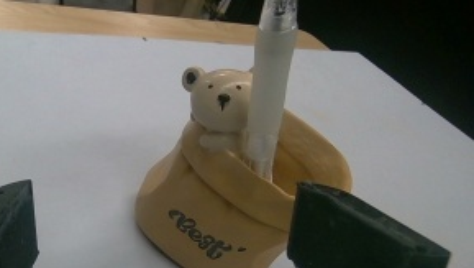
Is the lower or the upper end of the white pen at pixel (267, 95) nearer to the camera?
Upper.
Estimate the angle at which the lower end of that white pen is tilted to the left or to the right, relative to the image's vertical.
Left by 8 degrees.
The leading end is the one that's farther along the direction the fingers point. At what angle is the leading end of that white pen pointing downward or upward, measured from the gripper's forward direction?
Down by 58 degrees.
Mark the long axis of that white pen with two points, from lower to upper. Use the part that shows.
(255, 178) and (281, 0)
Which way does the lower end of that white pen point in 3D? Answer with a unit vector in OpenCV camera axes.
(-0.04, 0.76, 0.65)
